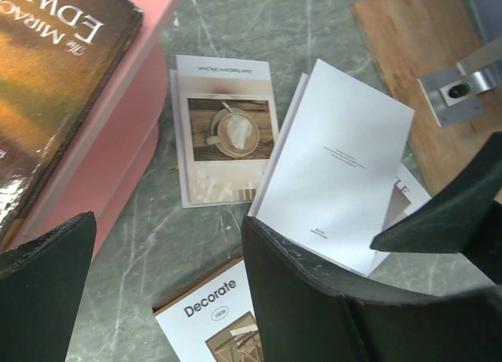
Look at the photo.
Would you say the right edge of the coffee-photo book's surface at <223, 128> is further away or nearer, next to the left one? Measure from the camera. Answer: Further away.
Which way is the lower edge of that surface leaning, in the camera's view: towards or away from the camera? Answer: Towards.
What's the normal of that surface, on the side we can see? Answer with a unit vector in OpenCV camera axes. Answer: x=0.47, y=-0.18, z=-0.87
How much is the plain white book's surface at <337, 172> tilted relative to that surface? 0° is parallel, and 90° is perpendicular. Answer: 7°.
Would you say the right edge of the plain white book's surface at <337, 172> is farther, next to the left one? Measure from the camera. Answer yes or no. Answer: Yes.
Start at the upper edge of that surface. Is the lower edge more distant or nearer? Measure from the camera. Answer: Nearer.
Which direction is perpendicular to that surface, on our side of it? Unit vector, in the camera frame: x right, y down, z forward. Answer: x=0.36, y=-0.17, z=-0.92
